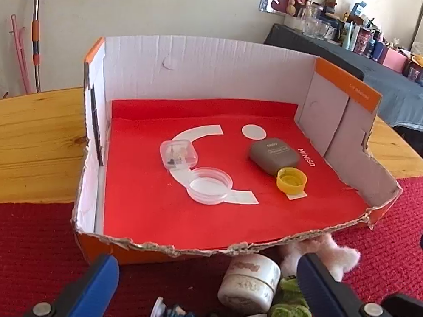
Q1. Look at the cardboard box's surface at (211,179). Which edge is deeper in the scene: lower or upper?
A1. Upper.

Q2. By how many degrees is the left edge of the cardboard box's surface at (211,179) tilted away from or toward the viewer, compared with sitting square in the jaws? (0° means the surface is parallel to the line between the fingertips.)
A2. 6° toward.

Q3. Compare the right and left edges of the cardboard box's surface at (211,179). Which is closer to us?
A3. Left.

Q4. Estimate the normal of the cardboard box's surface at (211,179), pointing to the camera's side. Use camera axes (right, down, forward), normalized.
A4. x=0.14, y=-0.78, z=-0.61

